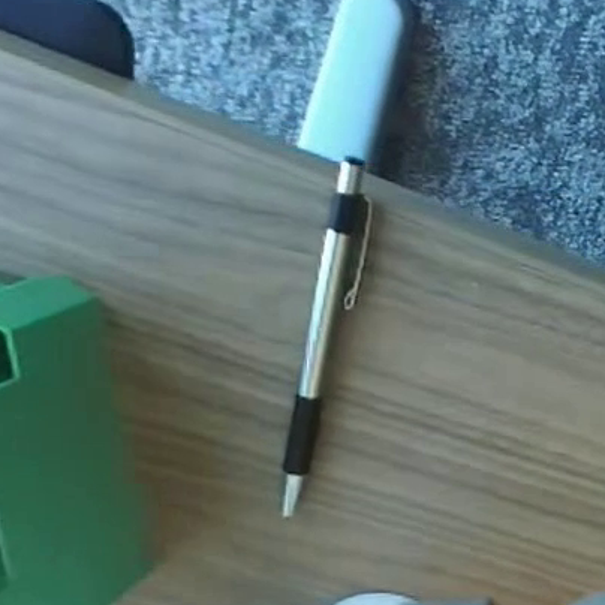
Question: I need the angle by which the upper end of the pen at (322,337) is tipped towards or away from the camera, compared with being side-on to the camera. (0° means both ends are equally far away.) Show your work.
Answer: Ends: upper (363,161); lower (282,515)
Axis, lower to upper (right, down, forward): (0.20, -0.92, -0.33)
Result: towards by 21 degrees

